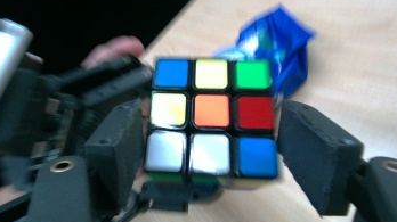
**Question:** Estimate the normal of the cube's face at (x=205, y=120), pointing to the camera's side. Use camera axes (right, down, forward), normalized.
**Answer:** (-0.01, -0.36, -0.93)

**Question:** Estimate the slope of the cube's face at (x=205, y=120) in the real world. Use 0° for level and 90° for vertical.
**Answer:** 35°

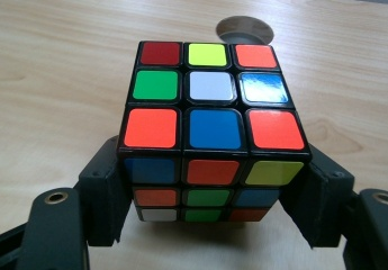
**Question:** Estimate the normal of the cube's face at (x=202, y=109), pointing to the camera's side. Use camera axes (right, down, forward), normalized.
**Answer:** (0.08, -0.55, -0.83)

